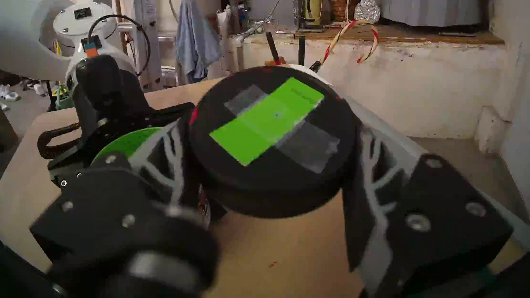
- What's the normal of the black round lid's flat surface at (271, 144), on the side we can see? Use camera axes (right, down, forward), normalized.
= [-0.04, -0.56, -0.83]
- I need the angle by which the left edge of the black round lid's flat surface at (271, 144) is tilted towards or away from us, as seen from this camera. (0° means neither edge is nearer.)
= 1° away
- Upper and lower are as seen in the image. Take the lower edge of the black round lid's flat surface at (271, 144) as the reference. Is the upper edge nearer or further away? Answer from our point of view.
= further away
